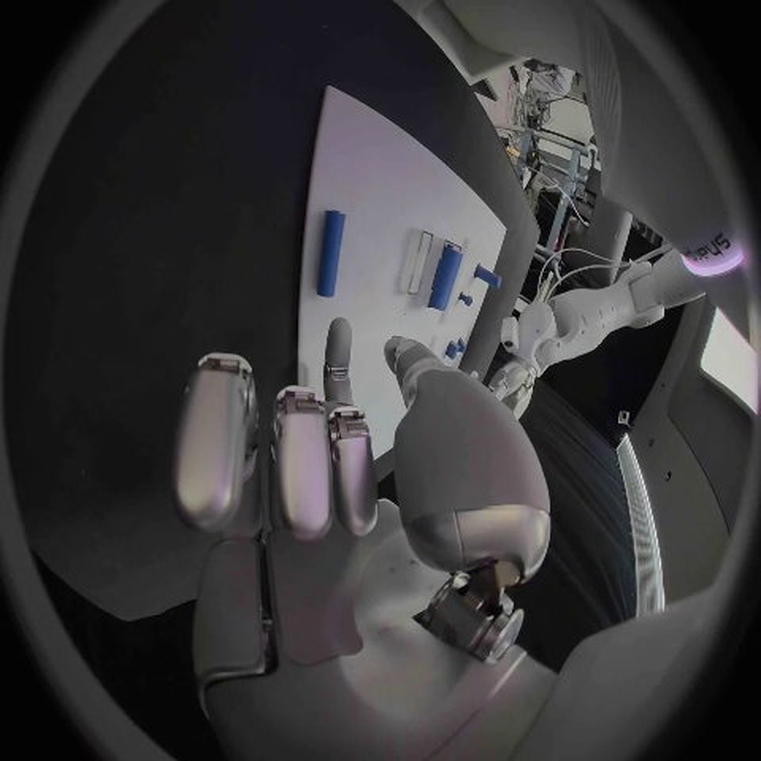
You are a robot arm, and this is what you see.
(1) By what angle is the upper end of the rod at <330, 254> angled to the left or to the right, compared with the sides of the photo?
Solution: 7° to the right
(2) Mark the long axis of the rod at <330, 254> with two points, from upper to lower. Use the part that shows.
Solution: <336, 210> and <325, 297>
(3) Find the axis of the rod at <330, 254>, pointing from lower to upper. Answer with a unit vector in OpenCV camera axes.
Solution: x=0.22, y=-0.82, z=-0.52
